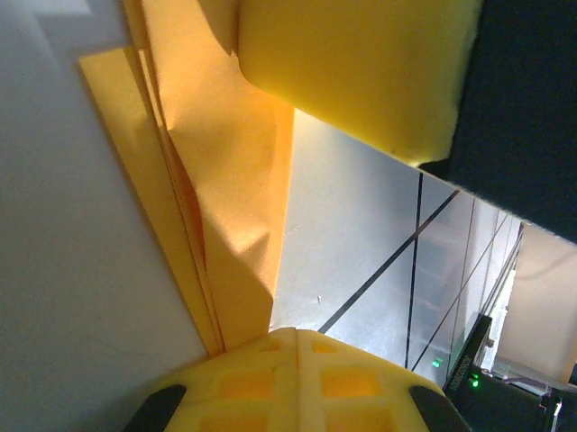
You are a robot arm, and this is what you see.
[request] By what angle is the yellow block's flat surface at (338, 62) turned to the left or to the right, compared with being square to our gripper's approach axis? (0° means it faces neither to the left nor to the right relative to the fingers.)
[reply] 40° to the left
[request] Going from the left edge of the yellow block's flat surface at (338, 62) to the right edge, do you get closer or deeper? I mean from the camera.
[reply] Closer
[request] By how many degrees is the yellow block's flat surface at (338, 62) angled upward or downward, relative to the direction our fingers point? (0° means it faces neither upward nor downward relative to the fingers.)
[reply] 7° upward
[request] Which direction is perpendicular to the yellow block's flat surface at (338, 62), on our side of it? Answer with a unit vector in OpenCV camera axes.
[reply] [-0.65, 0.26, -0.72]
